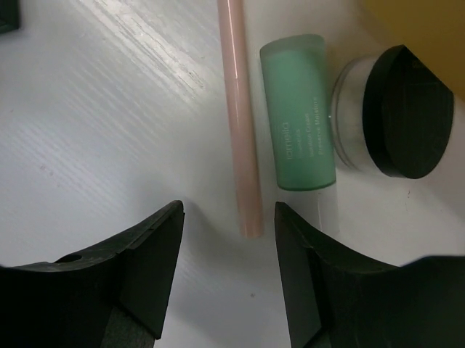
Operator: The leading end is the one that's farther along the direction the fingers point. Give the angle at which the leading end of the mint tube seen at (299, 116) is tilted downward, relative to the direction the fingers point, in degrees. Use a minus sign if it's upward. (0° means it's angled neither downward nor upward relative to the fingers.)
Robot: -47
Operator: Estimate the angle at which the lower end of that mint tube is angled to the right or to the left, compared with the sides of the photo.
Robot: to the right by 7 degrees
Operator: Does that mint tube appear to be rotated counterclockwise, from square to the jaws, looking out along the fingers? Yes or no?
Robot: yes
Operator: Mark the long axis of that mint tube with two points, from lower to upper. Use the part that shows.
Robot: (308, 190) and (289, 37)
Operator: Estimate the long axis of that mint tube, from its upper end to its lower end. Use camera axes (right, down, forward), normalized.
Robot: x=0.15, y=0.98, z=0.13
